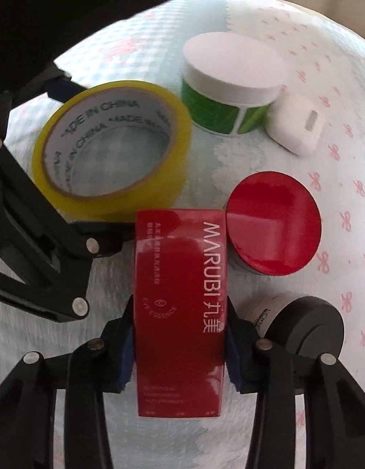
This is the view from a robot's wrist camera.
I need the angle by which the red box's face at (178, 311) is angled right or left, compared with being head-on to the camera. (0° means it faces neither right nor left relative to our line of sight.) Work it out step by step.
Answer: Normal (right, down, forward): (-0.05, -0.21, -0.98)
Result: 4° left
